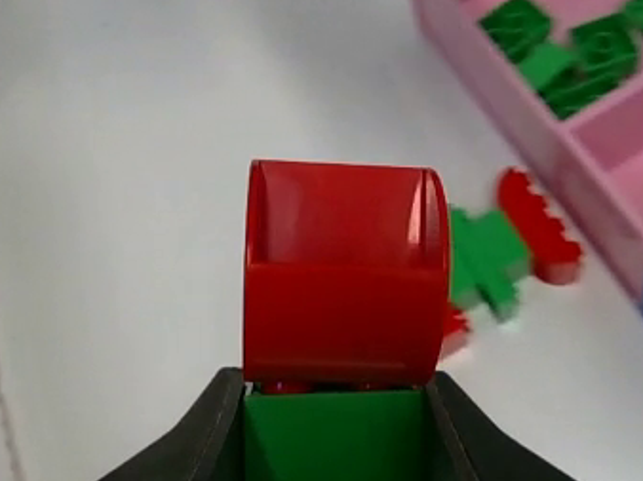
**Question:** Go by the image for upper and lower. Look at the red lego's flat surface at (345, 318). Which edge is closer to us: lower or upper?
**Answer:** upper

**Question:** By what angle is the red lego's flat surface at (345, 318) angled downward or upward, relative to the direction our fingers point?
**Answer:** 25 deg up

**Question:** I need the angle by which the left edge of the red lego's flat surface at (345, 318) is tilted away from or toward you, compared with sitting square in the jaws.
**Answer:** 4 deg toward

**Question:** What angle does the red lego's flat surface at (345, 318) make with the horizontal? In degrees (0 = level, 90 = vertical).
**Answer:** 48 deg

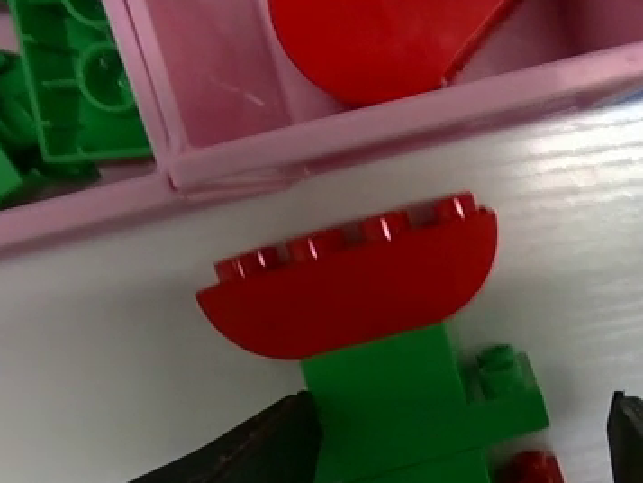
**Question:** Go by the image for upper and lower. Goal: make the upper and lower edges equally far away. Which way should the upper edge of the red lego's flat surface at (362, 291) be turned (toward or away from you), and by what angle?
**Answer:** turn it 9 deg away from me

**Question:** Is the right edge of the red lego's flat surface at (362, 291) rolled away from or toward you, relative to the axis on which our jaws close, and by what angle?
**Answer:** 3 deg away

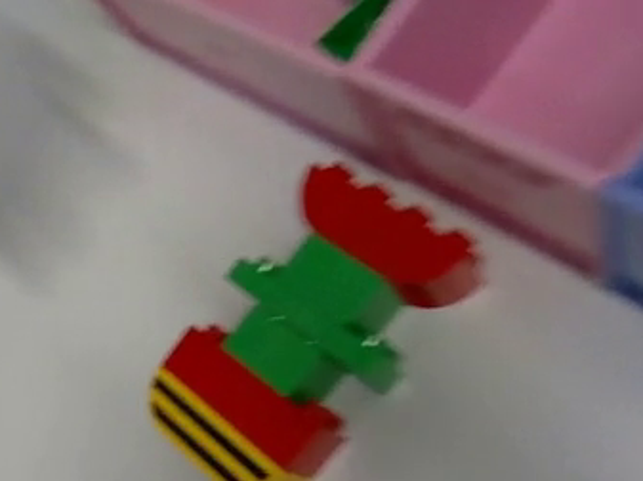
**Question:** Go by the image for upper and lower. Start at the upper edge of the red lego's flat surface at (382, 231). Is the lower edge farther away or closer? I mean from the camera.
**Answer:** closer

